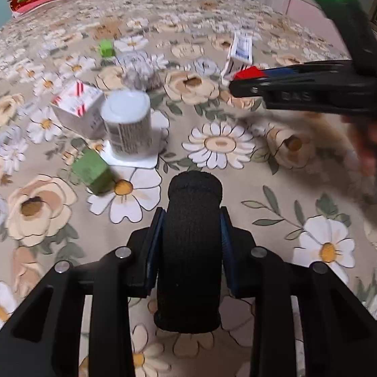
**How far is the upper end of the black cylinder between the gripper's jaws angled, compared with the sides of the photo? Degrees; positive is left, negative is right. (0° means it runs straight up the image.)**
-2

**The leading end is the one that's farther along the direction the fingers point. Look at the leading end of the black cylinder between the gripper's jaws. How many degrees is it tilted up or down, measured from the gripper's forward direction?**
40 degrees up

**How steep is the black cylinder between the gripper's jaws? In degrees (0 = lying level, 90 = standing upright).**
0 degrees

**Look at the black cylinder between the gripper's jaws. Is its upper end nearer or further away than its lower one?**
Further away

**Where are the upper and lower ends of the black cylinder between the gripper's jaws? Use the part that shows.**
x=193, y=171 and x=187, y=333

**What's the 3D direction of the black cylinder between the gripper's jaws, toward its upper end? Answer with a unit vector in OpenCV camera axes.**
x=0.05, y=-0.88, z=0.46

